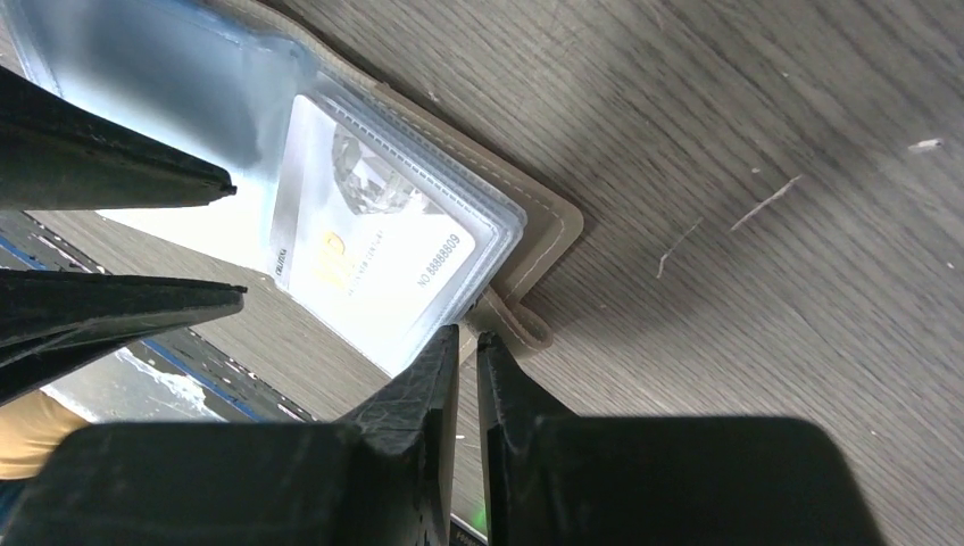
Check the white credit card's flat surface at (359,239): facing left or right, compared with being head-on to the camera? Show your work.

Normal (right, down, forward): [-0.45, 0.60, -0.66]
Result: Left.

